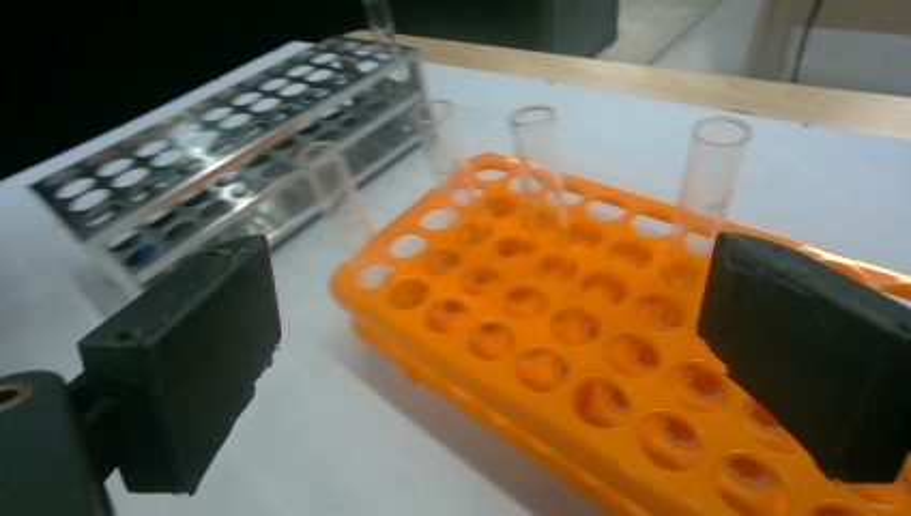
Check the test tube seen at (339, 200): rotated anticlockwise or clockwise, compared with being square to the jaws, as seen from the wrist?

anticlockwise

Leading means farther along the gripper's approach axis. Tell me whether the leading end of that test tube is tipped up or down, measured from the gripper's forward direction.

down

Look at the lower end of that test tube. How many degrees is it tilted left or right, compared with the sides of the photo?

right by 26°

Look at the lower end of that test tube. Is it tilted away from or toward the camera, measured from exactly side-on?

away from the camera

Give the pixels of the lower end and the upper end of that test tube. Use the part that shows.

(365, 254) and (312, 143)

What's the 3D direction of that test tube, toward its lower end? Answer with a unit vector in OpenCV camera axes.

x=0.19, y=0.67, z=0.71

